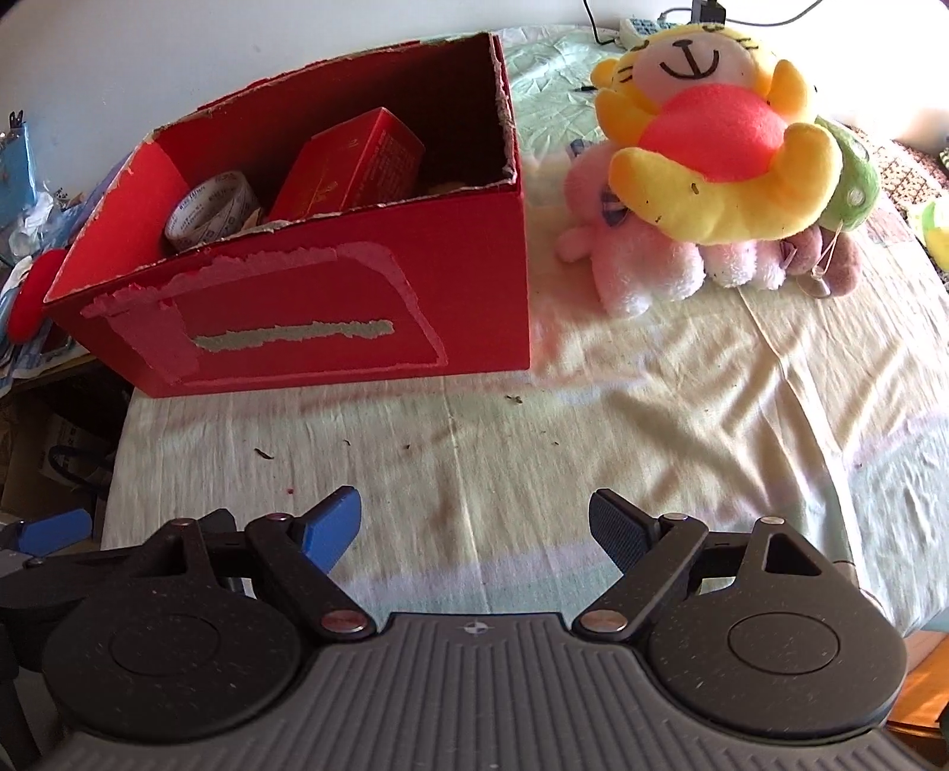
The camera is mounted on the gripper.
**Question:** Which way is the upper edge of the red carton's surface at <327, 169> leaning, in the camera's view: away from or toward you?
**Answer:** Away.

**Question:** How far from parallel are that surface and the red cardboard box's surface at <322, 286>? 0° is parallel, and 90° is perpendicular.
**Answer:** 82 degrees.

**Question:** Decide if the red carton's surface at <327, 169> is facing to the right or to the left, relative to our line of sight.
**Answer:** Left.

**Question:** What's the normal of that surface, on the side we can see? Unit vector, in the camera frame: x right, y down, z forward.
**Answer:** x=-0.48, y=-0.25, z=-0.84

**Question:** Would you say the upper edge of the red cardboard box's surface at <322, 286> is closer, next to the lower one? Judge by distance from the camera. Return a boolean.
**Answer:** True

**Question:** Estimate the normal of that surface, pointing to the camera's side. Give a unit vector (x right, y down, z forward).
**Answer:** x=0.03, y=0.89, z=-0.45

